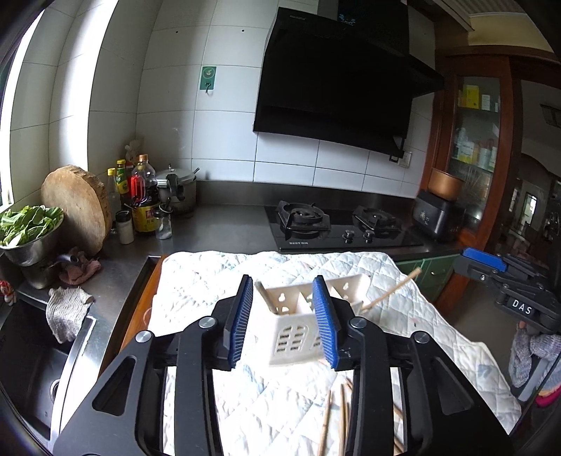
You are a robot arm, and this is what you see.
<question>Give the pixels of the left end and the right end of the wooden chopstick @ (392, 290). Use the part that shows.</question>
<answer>(361, 311) and (421, 268)</answer>
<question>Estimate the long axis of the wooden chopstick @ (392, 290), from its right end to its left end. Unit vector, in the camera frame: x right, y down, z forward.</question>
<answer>(-0.34, 0.64, 0.69)</answer>
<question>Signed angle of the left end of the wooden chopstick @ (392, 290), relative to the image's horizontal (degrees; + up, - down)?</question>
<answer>-36</answer>
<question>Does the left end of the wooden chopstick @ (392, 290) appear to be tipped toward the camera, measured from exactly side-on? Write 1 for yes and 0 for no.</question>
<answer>0</answer>
